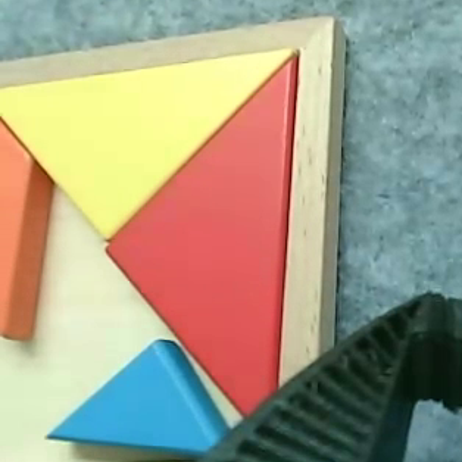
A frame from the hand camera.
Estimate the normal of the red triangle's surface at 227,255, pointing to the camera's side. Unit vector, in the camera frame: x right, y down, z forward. x=-0.50, y=-0.25, z=-0.83
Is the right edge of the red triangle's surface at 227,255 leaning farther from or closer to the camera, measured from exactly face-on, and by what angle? closer by 31°
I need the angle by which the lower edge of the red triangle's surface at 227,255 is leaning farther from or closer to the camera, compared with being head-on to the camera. closer by 14°
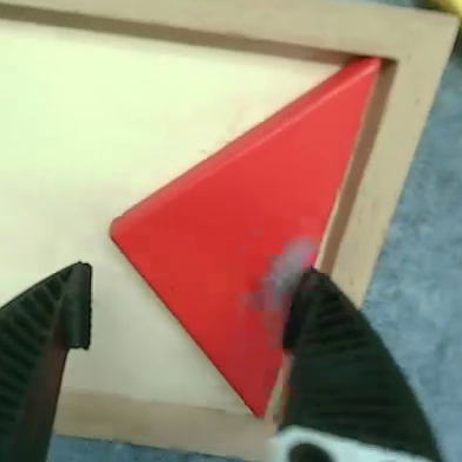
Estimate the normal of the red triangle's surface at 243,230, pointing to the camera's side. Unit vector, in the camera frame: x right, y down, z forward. x=0.17, y=0.45, z=-0.88
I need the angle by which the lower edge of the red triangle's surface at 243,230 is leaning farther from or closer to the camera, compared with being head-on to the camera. farther by 27°
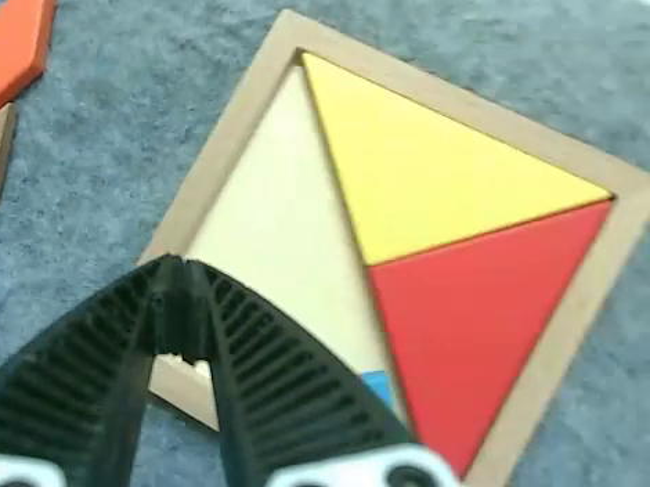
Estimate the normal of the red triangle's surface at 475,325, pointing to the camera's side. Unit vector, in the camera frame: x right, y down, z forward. x=-0.02, y=0.00, z=-1.00
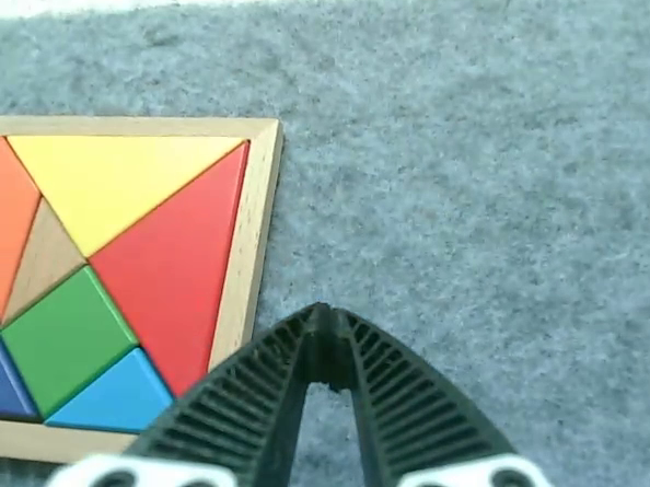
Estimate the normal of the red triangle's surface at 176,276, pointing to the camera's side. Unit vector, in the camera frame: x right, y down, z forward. x=-0.16, y=-0.33, z=-0.93
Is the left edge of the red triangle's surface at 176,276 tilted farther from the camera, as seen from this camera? yep
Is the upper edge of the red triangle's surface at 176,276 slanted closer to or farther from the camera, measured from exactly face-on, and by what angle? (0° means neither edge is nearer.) farther by 18°
